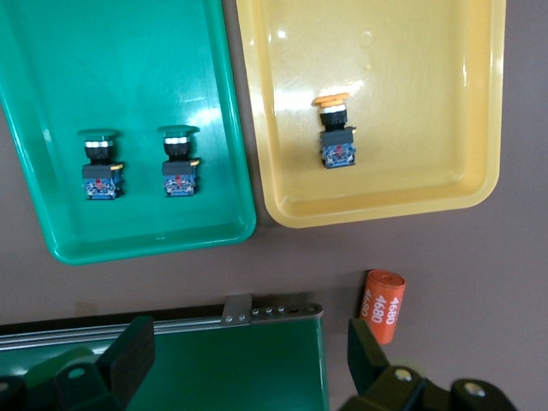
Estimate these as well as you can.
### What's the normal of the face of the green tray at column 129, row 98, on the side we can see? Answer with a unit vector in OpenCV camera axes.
x=-0.01, y=0.22, z=-0.97

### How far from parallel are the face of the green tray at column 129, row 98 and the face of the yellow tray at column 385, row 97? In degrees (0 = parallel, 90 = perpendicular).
1°

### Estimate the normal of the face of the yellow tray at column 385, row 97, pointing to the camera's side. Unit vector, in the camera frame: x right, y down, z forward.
x=-0.01, y=0.25, z=-0.97

